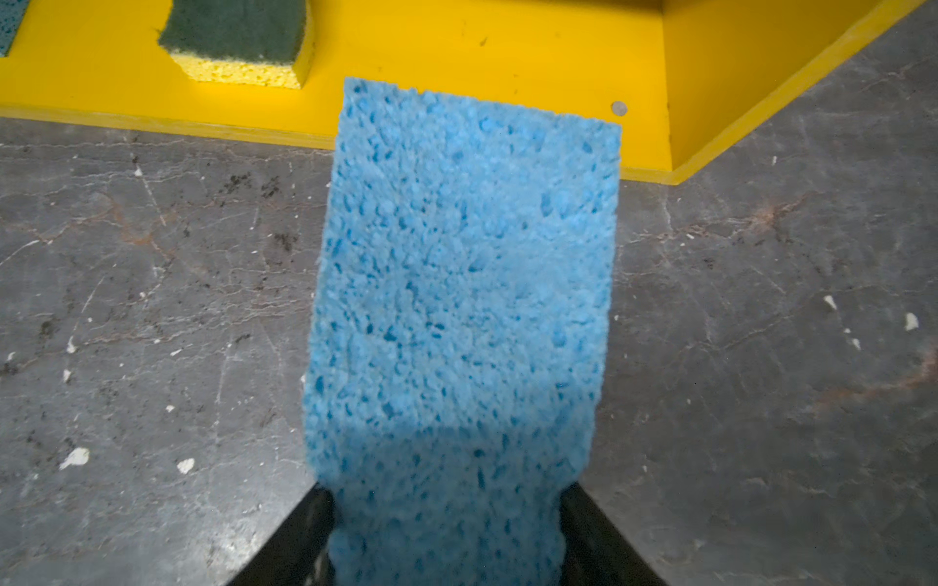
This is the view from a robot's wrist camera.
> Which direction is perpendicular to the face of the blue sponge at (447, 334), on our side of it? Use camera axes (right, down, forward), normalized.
(0.12, -0.08, -0.99)
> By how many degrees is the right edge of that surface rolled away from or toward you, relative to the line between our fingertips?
away from me by 3°
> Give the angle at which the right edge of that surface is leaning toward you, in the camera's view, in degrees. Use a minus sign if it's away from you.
-3
